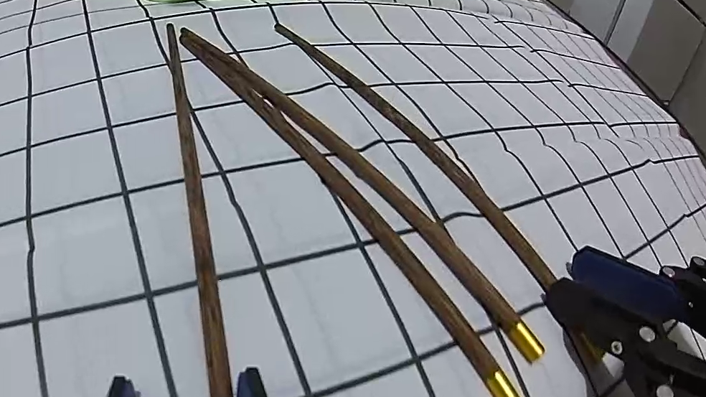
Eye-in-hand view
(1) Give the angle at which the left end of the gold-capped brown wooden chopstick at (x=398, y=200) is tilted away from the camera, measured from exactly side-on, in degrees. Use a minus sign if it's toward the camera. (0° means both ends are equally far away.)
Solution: 22
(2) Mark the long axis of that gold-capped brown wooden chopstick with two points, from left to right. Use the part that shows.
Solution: (x=233, y=66) and (x=539, y=357)
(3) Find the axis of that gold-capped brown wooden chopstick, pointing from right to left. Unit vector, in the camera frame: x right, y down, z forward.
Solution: [-0.68, -0.63, 0.37]
